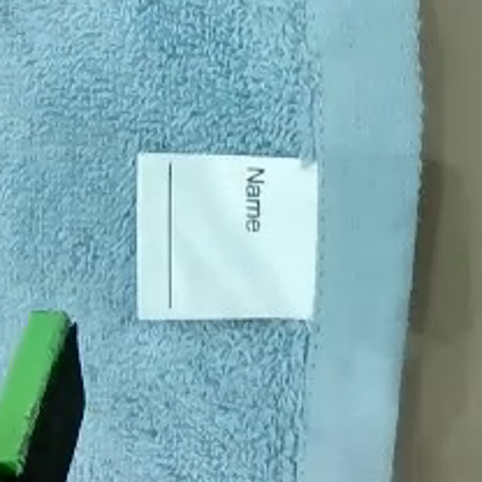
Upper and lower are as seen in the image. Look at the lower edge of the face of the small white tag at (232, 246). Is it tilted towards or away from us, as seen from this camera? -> away
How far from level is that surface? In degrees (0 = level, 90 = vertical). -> 3°
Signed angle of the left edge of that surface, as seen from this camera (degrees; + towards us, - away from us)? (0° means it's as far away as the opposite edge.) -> -12
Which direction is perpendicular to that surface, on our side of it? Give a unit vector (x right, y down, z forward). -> x=-0.19, y=0.34, z=-0.92
